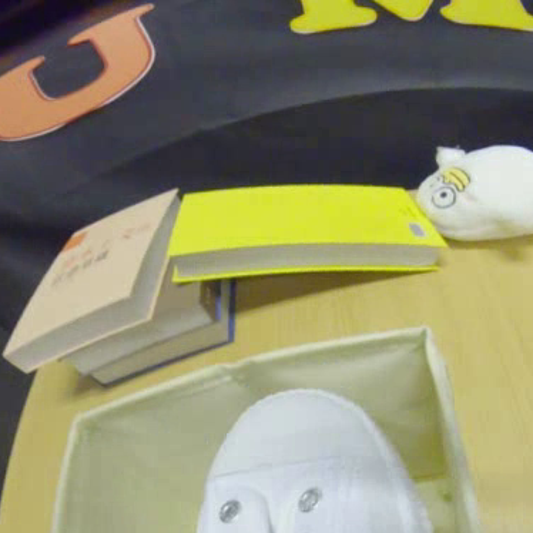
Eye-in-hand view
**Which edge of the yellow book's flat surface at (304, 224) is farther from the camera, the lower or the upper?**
the upper edge

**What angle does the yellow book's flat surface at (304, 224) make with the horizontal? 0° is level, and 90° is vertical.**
25 degrees

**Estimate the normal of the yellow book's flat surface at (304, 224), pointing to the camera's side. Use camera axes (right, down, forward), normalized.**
(0.03, -0.81, -0.59)

